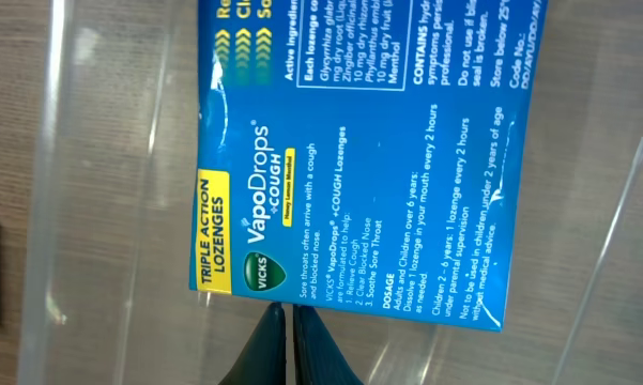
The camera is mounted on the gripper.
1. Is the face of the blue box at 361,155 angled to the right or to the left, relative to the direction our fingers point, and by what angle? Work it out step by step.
Normal (right, down, forward): x=-0.09, y=0.16, z=-0.98
Fingers: x=-0.05, y=-0.42, z=0.91
Result: 9 degrees left
